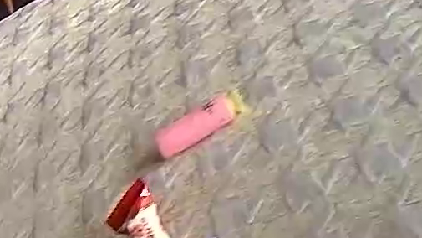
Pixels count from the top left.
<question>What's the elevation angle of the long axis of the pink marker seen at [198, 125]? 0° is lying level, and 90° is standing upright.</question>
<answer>1 deg</answer>
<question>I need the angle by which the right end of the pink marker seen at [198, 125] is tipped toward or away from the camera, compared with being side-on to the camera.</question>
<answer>toward the camera by 3 deg</answer>
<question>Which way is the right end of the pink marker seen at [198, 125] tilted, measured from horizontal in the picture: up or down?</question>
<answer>up</answer>
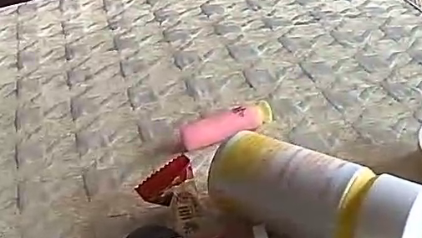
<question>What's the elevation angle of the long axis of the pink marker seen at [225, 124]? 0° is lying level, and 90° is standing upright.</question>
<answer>2 deg</answer>
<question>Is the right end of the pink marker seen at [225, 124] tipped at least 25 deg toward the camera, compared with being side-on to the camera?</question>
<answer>no</answer>
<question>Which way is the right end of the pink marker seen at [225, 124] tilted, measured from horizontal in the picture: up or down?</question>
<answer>up</answer>
